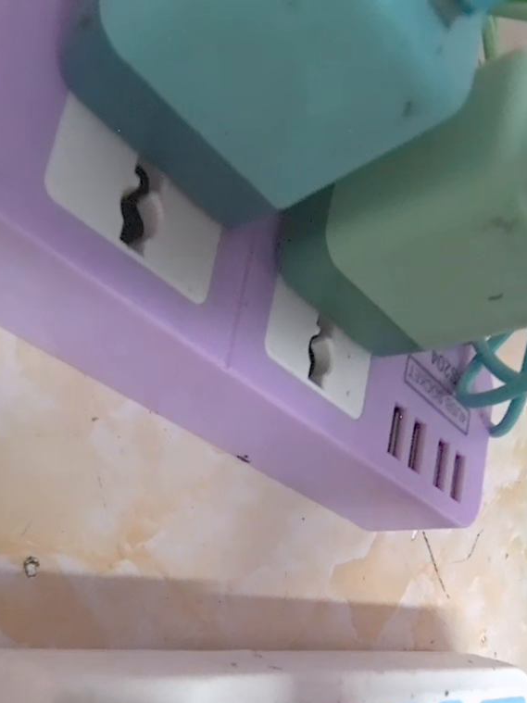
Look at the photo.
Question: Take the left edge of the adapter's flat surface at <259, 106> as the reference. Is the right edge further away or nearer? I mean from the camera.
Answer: nearer

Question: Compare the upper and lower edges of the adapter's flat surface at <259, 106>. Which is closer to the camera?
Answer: the upper edge

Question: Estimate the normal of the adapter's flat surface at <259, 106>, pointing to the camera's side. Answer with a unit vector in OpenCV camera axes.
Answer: (-0.21, 0.88, -0.43)

